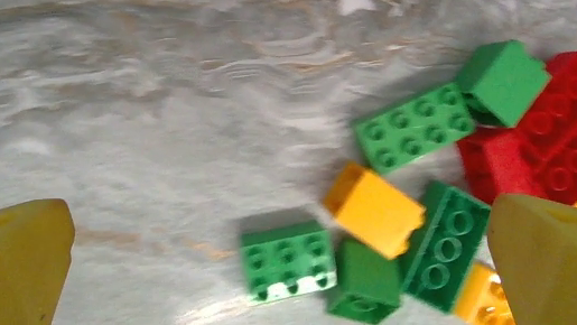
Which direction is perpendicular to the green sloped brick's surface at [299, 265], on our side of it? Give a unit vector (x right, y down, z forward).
(0.11, 0.01, -0.99)

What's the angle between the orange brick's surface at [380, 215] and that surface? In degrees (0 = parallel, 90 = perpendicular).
8 degrees

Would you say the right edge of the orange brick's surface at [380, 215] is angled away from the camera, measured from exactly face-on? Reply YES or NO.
YES

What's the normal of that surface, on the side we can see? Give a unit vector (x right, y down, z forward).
(0.16, 0.14, -0.98)

